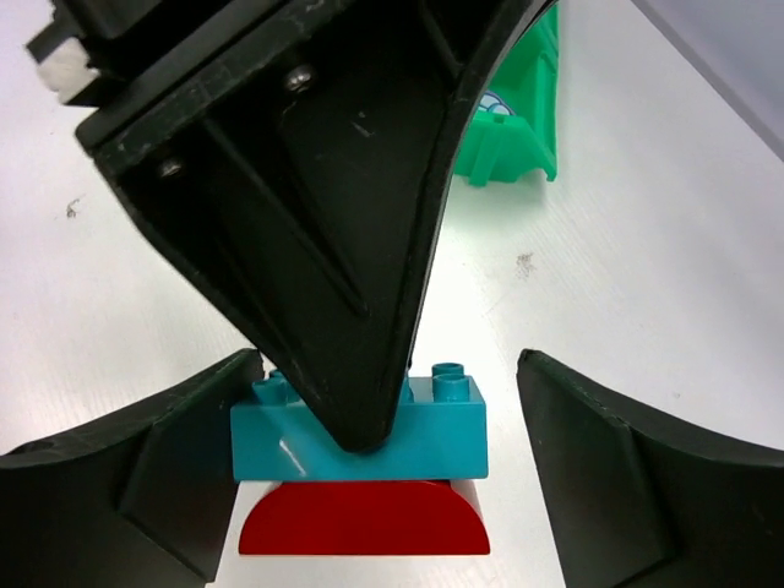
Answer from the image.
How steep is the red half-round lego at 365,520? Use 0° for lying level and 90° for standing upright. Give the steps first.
Ends: left 241,522; right 486,518
Axis, right to left (right, down, forward): x=-1.00, y=0.04, z=0.04
Up: x=0.04, y=-0.37, z=-0.93
Result: 5 degrees.

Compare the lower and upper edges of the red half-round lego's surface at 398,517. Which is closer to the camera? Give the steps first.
Normal (right, down, forward): x=-0.06, y=0.11, z=-0.99
Result: Upper.

